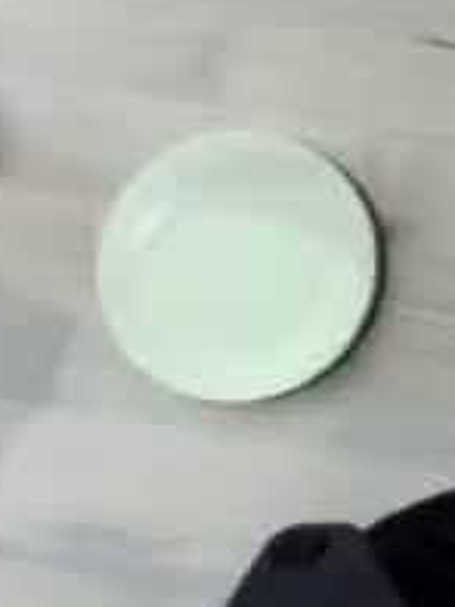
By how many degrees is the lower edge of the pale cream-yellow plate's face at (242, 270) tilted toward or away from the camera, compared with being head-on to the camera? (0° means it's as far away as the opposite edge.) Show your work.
Normal (right, down, forward): x=-0.50, y=-0.11, z=-0.86
Result: Toward the camera by 9°
